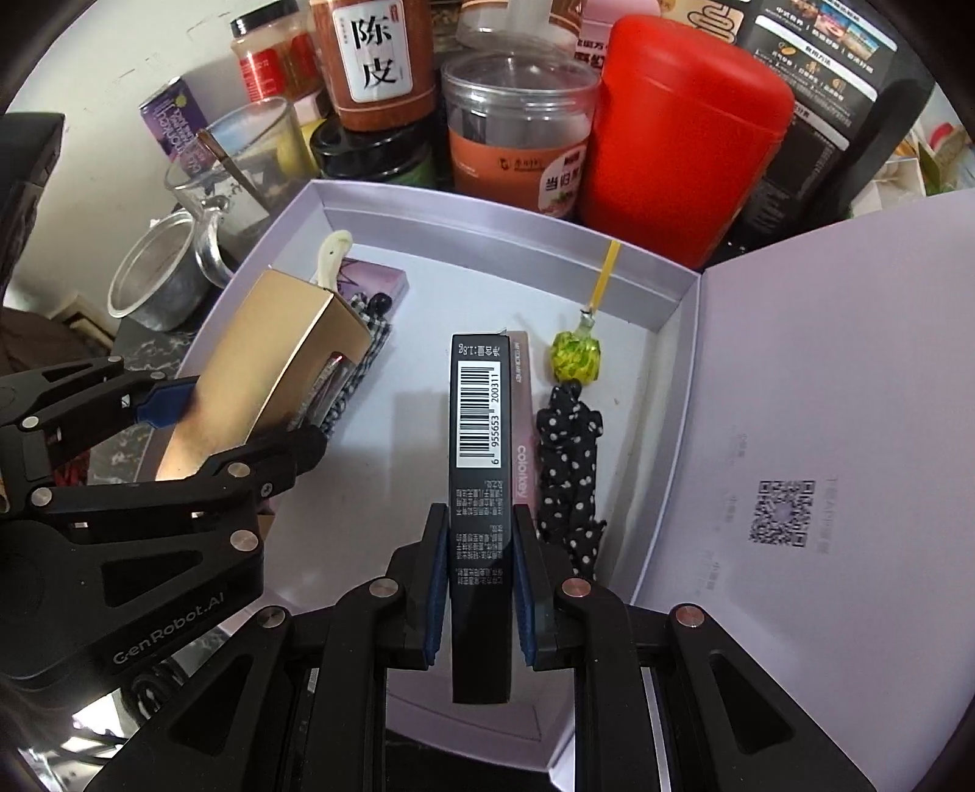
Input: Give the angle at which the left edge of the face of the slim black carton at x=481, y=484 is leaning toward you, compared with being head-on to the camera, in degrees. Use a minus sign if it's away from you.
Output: -2
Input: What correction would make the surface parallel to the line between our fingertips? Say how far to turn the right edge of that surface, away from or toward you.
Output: Turn it 2° away from me
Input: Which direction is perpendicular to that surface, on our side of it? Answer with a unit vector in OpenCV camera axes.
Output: [-0.02, -0.24, -0.97]
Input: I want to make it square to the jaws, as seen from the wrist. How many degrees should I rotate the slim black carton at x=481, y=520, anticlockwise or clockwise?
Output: Turn it 1° clockwise
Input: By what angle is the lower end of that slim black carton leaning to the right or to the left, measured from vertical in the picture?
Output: 1° to the right
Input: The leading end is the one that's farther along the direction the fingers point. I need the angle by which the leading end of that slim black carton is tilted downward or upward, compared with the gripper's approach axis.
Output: 64° upward
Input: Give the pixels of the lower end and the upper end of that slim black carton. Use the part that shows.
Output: x=484, y=704 and x=478, y=334
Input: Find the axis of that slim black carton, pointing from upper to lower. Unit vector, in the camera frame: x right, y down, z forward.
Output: [0.02, 0.97, -0.24]
